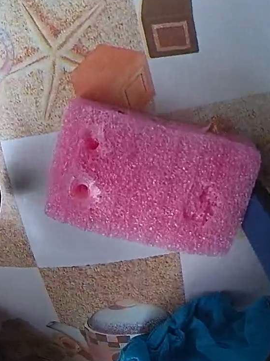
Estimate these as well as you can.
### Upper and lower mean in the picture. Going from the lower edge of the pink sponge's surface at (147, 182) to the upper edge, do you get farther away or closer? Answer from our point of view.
Closer

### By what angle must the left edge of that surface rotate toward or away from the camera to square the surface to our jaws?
Turn it 6° toward the camera

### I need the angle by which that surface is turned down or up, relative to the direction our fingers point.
14° up

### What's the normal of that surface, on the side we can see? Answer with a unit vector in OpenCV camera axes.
(-0.03, 0.29, -0.96)

